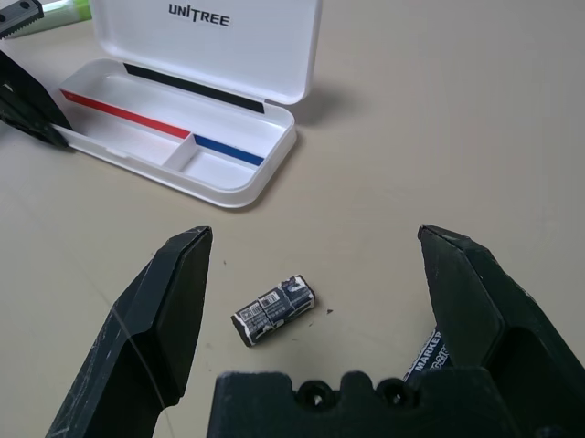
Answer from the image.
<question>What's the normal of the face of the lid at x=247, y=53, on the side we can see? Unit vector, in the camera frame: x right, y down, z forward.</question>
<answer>x=-0.43, y=0.50, z=-0.75</answer>
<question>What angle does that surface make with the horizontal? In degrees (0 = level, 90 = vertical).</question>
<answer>68°.</answer>
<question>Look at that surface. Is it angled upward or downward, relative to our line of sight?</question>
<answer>Downward.</answer>
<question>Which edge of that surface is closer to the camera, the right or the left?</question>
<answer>The right edge.</answer>
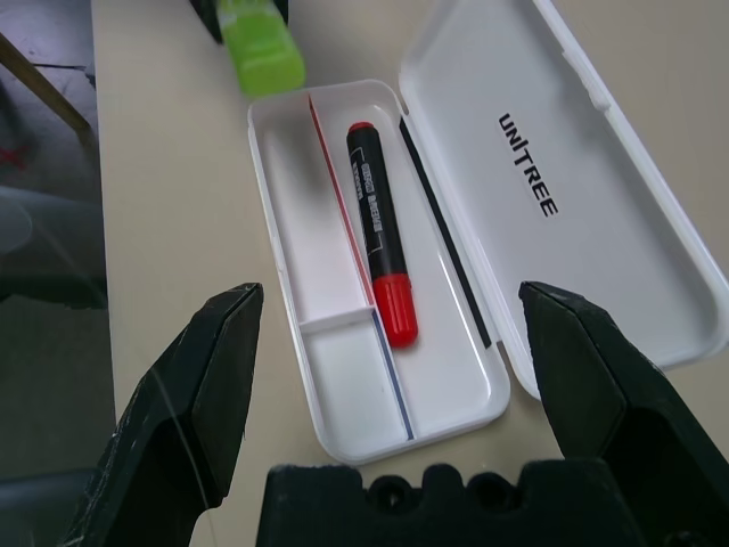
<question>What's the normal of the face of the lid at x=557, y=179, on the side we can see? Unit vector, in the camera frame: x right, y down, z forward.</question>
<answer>x=-0.88, y=0.03, z=-0.48</answer>
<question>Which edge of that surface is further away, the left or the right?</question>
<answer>The left edge.</answer>
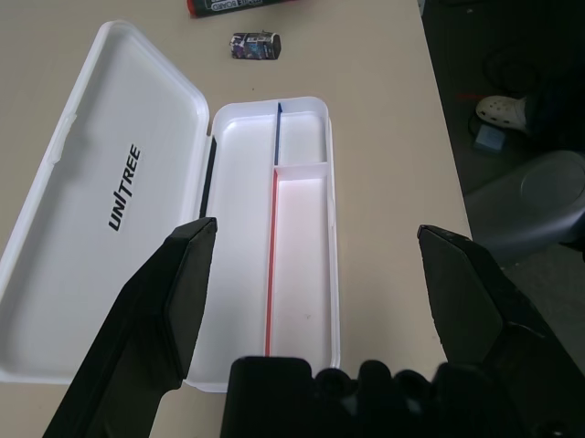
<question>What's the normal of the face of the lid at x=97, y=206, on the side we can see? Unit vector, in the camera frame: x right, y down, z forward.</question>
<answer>x=0.88, y=-0.20, z=-0.44</answer>
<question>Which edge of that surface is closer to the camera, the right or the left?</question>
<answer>The left edge.</answer>
